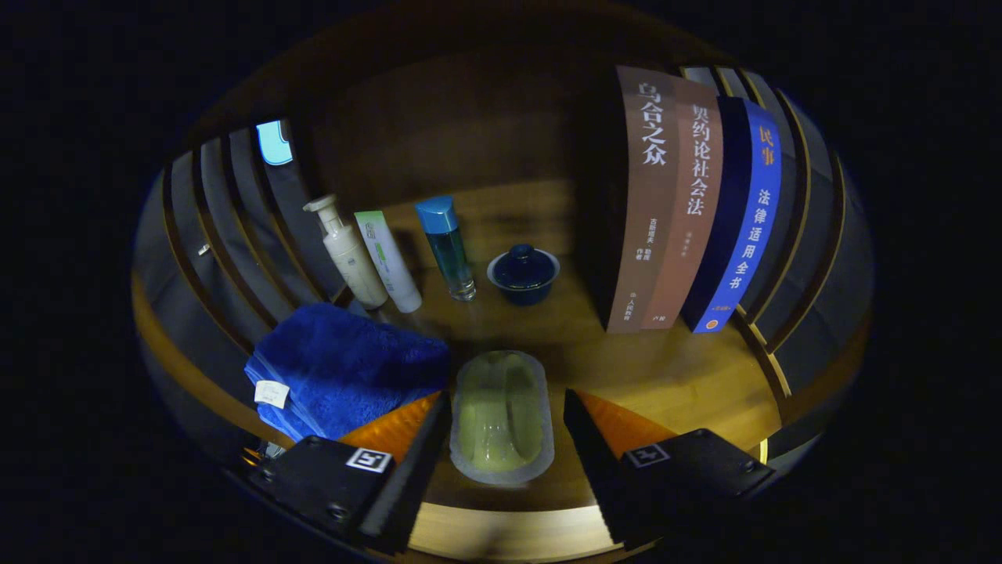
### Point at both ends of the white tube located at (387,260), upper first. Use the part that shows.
(365,208) and (414,311)

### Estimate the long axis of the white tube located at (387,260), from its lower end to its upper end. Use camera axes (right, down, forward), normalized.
x=-0.16, y=-0.81, z=-0.56

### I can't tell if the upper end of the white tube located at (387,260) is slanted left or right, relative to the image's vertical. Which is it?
Left.

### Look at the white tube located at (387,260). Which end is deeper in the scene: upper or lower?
Lower.

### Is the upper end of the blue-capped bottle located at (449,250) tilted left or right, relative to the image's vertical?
Left.

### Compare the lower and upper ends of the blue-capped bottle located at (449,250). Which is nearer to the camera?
Upper.

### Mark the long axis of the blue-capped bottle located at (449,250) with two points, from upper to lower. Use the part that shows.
(430,198) and (469,301)

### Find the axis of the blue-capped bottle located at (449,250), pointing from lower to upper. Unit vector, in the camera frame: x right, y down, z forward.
x=-0.15, y=-0.74, z=-0.66

